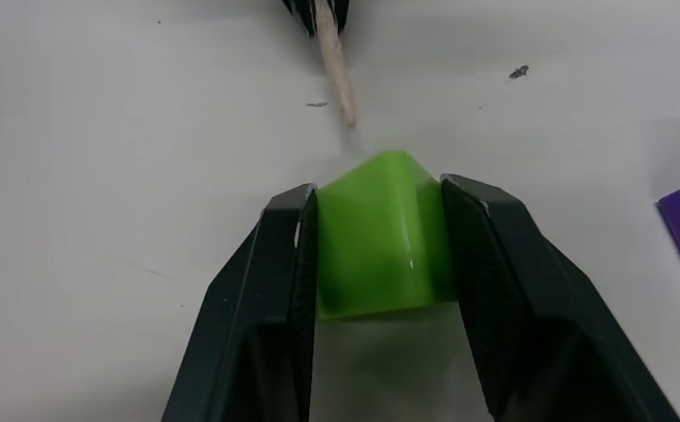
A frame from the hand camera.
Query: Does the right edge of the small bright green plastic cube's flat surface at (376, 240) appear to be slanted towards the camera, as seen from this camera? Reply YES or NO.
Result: YES
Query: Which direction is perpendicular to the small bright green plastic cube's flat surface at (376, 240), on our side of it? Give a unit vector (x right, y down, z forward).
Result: [-0.55, -0.15, -0.82]
